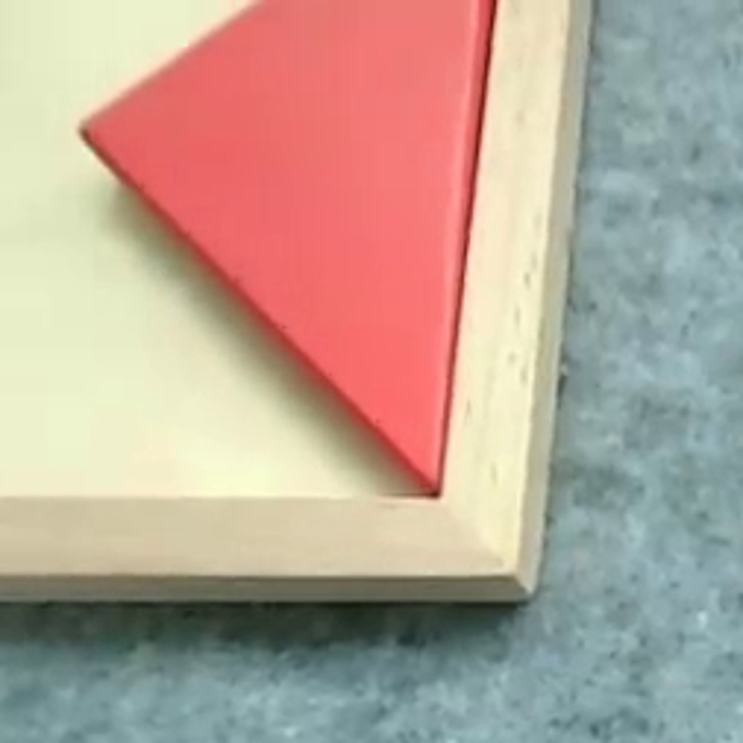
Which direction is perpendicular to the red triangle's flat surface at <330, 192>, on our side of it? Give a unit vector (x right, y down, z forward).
(-0.34, -0.47, -0.82)

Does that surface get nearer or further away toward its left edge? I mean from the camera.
further away

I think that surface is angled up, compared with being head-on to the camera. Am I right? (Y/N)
Y

